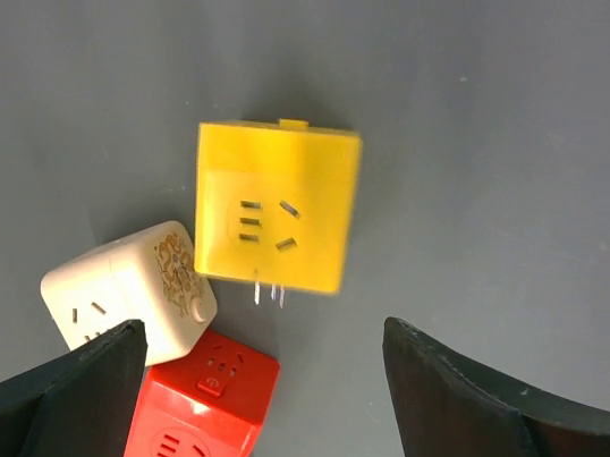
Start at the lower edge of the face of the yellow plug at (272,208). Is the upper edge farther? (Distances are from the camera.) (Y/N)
N
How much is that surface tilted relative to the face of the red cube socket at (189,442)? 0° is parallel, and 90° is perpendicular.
1°
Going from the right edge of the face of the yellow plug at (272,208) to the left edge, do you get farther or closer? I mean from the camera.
farther
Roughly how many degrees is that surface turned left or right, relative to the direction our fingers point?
13° left
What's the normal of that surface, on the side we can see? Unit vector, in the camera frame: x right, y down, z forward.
[-0.12, 0.21, -0.97]
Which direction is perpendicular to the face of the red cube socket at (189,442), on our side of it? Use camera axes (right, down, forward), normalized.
[-0.11, 0.22, -0.97]
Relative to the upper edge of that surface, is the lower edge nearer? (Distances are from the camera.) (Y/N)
N
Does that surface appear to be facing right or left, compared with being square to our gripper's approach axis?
left
